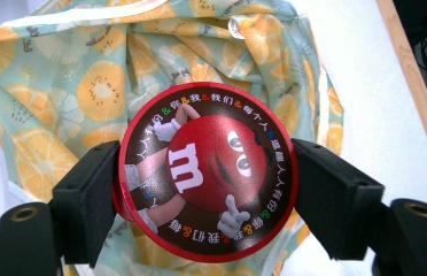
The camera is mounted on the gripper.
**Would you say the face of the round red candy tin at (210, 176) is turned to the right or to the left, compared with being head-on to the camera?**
right

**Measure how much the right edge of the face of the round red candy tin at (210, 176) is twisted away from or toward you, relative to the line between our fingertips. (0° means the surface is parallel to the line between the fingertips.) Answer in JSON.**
{"direction": "away", "degrees": 4}

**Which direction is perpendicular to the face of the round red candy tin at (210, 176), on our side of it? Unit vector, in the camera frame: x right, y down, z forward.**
(0.19, -0.19, -0.96)

